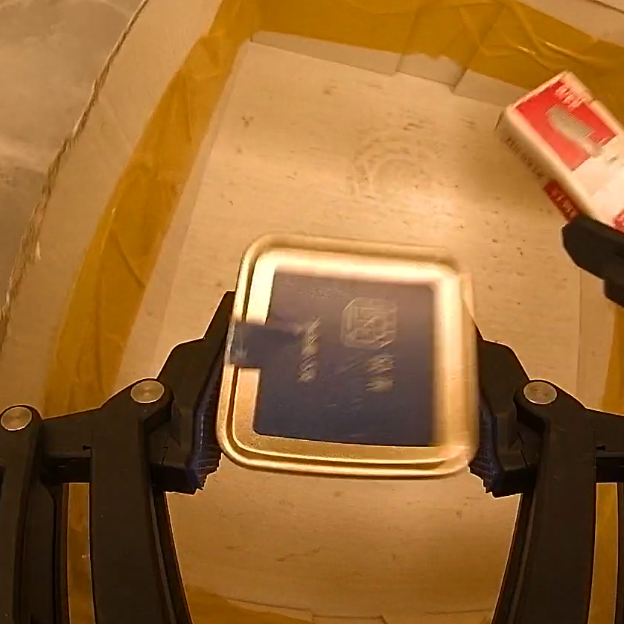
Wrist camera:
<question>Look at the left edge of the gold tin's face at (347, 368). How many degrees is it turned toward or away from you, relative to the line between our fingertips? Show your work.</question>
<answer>Normal (right, down, forward): (0.03, -0.30, -0.95)
Line between the fingertips: (1.00, 0.01, -0.04)
Result: Toward by 4 degrees.</answer>
